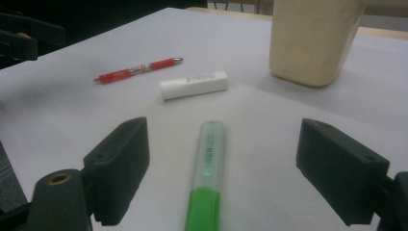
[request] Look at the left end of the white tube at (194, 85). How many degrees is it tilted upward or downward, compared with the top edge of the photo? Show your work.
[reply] Ends: left (161, 90); right (227, 80)
Result: Down by 9 deg.
